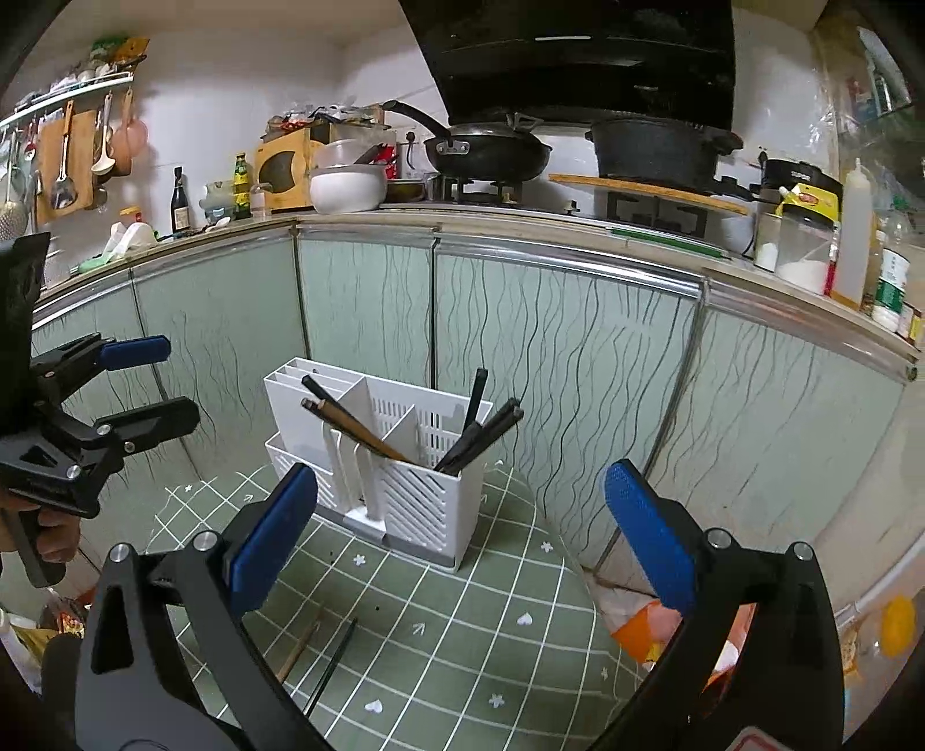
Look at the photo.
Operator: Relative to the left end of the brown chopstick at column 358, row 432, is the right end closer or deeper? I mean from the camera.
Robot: deeper
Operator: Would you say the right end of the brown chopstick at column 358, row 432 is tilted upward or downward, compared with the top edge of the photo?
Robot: down
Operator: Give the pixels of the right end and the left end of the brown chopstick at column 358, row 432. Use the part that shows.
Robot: column 412, row 467 and column 305, row 396
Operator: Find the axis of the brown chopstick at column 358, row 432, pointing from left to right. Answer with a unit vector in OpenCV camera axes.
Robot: (0.50, 0.54, 0.67)
